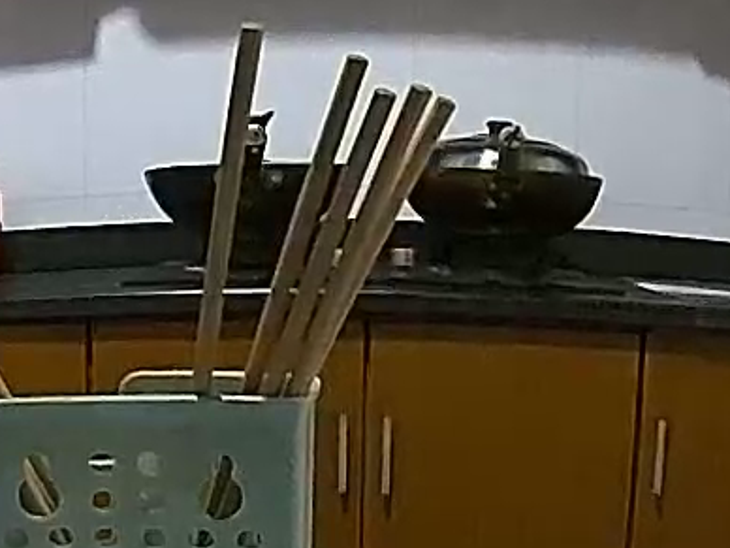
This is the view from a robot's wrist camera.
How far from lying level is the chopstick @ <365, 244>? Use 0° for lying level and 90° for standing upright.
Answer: 64 deg
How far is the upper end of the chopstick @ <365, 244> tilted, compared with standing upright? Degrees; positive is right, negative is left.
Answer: 23
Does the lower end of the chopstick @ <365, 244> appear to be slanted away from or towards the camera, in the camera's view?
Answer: away from the camera
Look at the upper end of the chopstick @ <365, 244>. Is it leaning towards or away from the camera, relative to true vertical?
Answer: towards the camera
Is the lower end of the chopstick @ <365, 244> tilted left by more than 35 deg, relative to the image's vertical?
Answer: no
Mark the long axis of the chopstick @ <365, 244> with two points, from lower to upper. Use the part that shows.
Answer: <295, 397> and <437, 92>
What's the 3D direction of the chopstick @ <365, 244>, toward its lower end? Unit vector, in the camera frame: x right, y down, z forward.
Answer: (-0.40, 0.88, 0.24)
